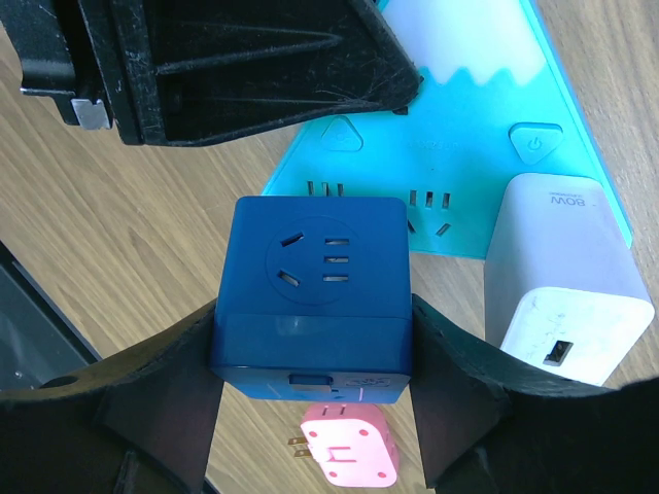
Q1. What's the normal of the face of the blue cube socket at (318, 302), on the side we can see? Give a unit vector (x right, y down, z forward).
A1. x=-0.03, y=-0.48, z=-0.87

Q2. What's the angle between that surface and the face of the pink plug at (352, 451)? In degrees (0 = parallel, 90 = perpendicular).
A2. 56 deg

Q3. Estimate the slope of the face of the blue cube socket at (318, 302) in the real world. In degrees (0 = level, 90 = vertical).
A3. 56 deg

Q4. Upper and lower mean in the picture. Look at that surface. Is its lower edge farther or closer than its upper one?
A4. Closer

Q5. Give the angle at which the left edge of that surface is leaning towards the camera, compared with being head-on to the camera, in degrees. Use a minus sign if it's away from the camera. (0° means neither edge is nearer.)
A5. -3

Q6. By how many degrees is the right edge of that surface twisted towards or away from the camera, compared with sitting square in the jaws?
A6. Towards by 1 deg

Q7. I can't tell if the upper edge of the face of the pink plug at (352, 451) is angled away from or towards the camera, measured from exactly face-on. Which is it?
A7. Towards

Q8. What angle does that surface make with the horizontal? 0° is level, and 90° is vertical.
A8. 0 deg

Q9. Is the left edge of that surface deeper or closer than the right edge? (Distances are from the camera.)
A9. Deeper

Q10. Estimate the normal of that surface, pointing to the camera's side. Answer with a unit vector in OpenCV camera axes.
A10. x=-0.25, y=0.43, z=-0.87

